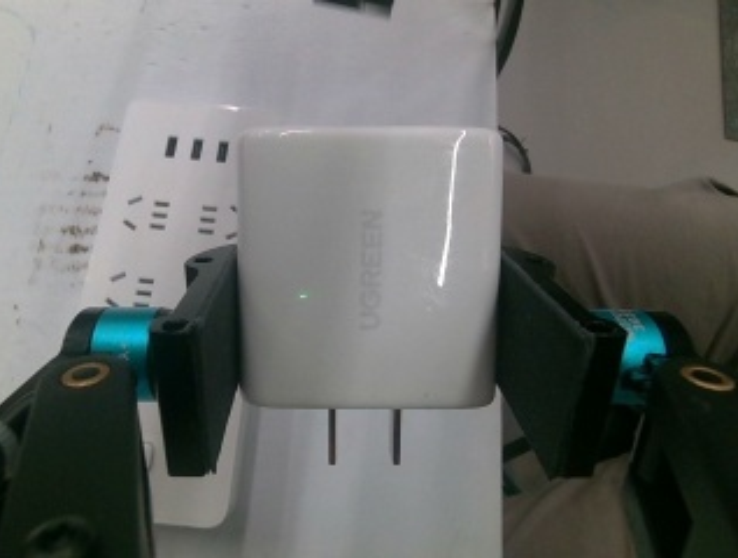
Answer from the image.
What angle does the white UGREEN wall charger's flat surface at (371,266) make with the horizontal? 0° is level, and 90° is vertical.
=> 25 deg.
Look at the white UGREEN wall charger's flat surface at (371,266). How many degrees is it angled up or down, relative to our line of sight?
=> Down by 6 deg.
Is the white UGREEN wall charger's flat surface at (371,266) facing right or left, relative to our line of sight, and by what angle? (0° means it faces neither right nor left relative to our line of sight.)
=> Right by 5 deg.
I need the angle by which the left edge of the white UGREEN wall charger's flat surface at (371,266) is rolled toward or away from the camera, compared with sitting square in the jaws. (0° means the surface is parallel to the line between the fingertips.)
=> Away by 1 deg.
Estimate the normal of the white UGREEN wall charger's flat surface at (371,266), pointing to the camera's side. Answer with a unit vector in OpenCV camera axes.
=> x=0.08, y=0.13, z=-0.99
